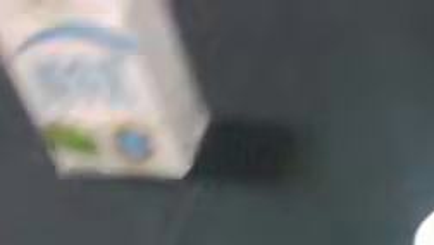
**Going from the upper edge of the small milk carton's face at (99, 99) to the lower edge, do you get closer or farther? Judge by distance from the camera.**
farther

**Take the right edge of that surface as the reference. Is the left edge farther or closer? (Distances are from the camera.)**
farther

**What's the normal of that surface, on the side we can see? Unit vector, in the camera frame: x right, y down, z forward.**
(-0.28, 0.60, -0.75)

